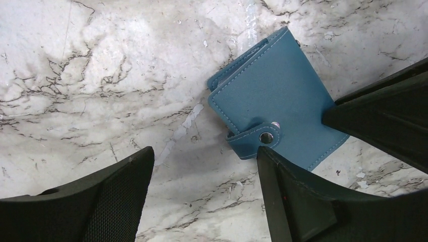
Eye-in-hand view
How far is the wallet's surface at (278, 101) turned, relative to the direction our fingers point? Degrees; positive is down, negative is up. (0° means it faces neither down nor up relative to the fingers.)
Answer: -35
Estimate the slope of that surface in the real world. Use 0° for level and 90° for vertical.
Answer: 4 degrees
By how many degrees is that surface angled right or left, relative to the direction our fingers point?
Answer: 12 degrees right
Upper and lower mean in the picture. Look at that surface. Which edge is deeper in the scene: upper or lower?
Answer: lower
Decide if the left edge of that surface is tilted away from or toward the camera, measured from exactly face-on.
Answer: toward
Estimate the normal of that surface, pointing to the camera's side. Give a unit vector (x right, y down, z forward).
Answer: x=0.17, y=0.25, z=-0.95
